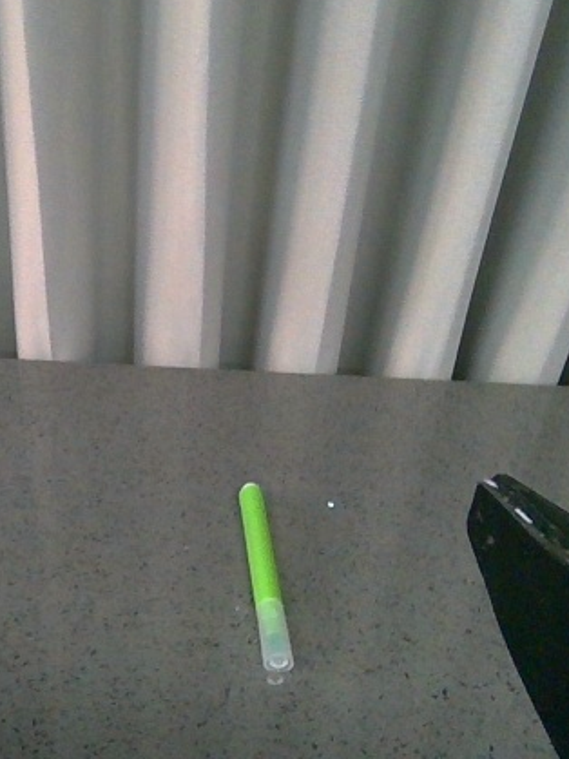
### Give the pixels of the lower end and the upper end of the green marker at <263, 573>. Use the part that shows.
<278, 671> and <248, 483>

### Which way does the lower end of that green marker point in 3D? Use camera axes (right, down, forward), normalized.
x=0.14, y=0.56, z=-0.82

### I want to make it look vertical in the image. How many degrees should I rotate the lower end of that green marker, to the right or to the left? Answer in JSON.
{"turn": "left", "degrees": 9}

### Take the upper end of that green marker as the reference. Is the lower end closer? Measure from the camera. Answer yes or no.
Yes

